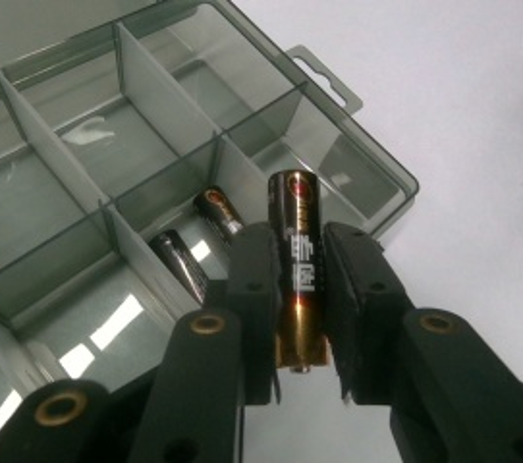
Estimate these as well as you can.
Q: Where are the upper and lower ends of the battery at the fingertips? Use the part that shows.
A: x=294, y=170 and x=304, y=371
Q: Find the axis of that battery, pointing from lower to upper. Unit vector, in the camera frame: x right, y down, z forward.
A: x=-0.04, y=-1.00, z=0.08
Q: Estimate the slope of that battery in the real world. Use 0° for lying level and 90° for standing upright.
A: 18 degrees
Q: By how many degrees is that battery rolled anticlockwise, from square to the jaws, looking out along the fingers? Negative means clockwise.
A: 3
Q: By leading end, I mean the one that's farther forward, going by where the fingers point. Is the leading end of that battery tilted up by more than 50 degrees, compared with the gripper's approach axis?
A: yes
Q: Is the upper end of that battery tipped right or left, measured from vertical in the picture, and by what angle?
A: 3 degrees left
